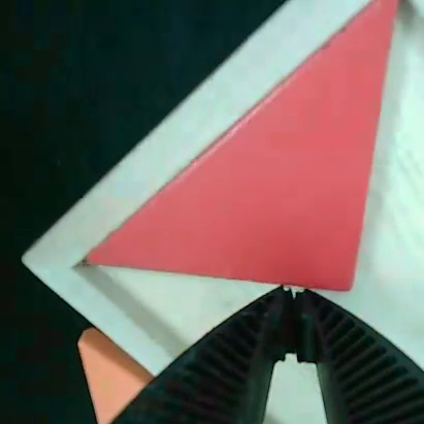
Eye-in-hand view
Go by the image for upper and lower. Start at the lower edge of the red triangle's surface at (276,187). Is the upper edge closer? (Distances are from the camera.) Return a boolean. True
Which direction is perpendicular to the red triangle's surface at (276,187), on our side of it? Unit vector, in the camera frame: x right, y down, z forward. (-0.24, 0.35, -0.91)
